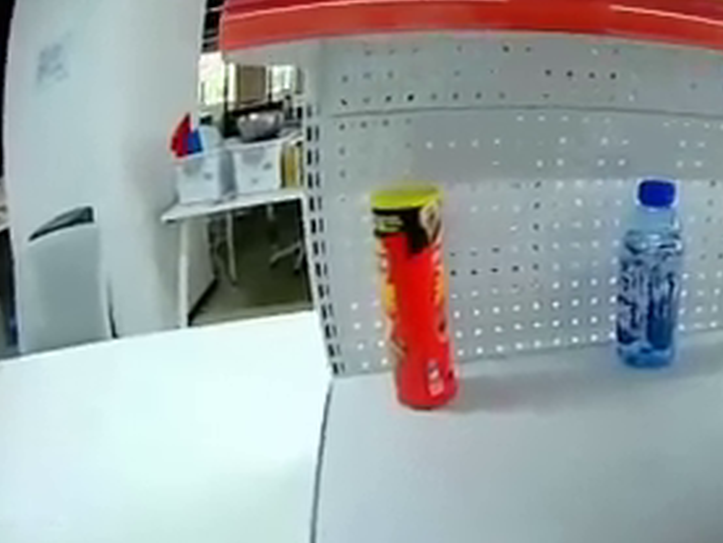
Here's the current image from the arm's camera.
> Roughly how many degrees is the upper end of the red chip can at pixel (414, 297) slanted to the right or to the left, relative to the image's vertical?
6 degrees left
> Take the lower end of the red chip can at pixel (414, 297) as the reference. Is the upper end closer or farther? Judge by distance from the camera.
Closer
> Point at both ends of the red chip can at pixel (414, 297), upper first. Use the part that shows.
(407, 185) and (430, 408)
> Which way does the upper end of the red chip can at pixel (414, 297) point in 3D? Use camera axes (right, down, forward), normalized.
x=-0.13, y=-0.94, z=-0.31
